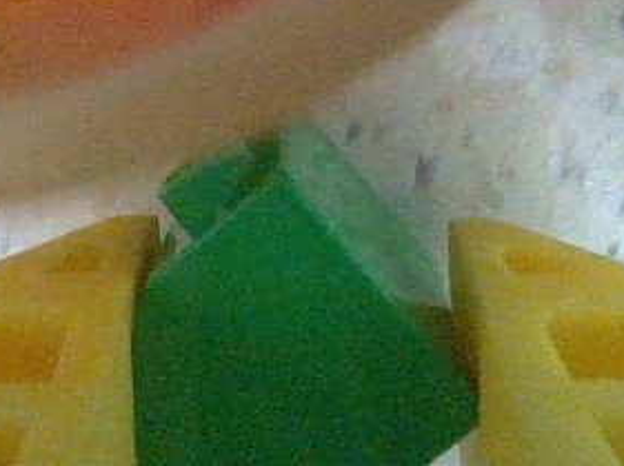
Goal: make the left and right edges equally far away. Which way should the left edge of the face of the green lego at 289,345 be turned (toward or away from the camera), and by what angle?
Turn it 5 degrees toward the camera

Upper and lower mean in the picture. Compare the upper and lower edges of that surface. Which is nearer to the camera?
Upper

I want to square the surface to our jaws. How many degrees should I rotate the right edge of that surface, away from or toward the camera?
Turn it 3 degrees away from the camera

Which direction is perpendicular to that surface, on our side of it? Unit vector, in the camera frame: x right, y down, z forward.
x=-0.05, y=0.28, z=-0.96

